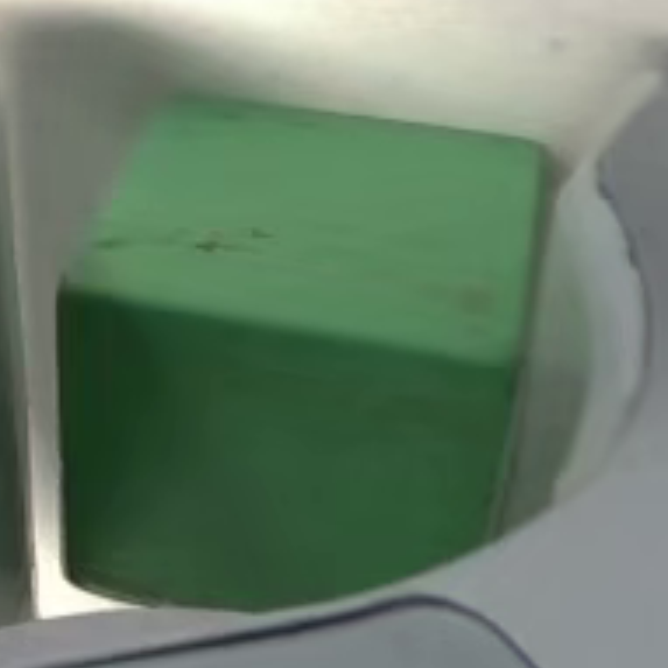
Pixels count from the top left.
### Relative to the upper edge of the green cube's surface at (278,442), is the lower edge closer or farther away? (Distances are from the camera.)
Farther away.

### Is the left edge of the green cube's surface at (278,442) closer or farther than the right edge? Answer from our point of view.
Farther.

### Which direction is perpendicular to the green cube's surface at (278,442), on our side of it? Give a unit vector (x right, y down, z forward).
[-0.14, 0.49, -0.86]

